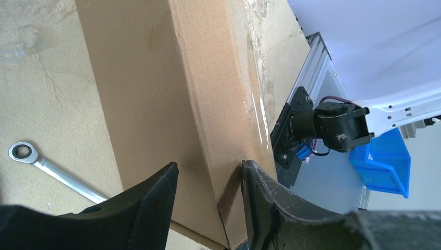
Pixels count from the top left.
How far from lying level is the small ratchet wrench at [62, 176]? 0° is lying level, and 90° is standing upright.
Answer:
2°.
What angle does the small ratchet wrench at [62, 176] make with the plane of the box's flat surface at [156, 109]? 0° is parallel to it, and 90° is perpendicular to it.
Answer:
36°.
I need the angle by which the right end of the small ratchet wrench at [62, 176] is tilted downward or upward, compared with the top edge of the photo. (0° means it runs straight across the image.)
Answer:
Down by 32°.
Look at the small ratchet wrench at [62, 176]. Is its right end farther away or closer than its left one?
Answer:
Farther away.
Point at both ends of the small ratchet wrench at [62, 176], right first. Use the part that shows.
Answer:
[104, 202] and [11, 145]
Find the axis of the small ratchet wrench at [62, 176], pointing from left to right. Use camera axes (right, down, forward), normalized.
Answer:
[0.58, 0.67, 0.46]
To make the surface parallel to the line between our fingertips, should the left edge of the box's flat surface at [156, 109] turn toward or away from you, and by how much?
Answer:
Turn it toward me by 46°.
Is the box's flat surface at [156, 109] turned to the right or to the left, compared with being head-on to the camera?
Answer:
Left.
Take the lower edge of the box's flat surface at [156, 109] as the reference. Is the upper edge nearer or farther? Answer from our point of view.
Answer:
Nearer.
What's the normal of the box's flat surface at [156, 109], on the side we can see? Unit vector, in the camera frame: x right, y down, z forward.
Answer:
[-0.72, 0.20, -0.66]
